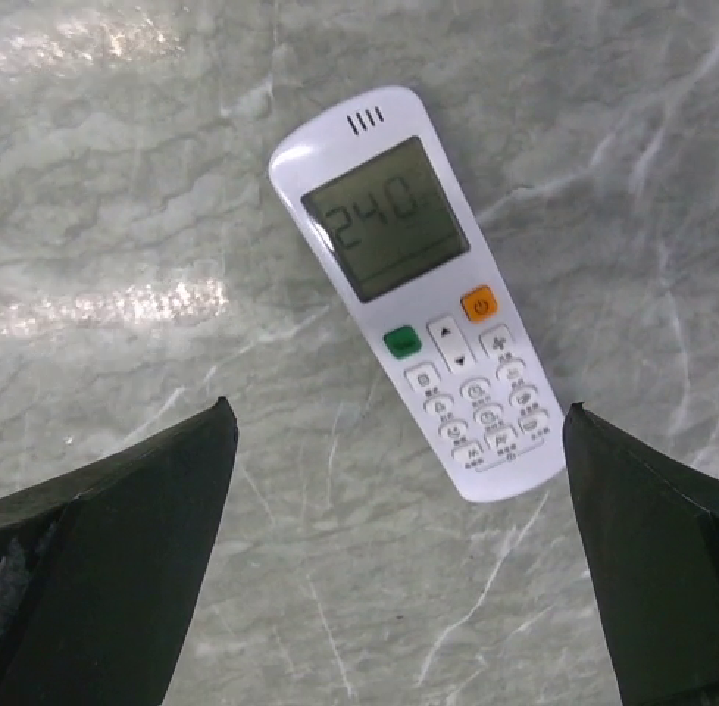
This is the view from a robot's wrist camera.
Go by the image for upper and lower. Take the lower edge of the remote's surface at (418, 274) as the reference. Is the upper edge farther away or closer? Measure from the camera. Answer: closer
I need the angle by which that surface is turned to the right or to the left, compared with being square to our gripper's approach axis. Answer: right by 8°
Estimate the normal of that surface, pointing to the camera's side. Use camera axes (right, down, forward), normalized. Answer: [0.02, 0.44, -0.90]
